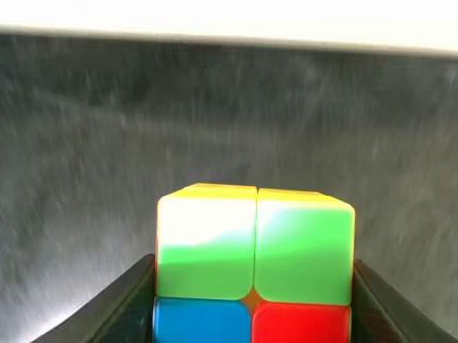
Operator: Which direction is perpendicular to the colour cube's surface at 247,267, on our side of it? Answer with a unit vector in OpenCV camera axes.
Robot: [-0.09, -0.03, -1.00]
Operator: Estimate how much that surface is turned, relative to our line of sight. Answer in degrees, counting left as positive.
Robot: 2
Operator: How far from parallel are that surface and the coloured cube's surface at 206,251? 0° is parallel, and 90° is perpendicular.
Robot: 1 degree.
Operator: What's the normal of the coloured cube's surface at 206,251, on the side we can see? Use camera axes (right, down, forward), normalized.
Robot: [-0.11, -0.02, -0.99]
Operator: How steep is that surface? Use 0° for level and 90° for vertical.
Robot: 10 degrees.
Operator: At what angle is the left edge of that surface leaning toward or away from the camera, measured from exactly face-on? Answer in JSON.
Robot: {"direction": "away", "degrees": 10}
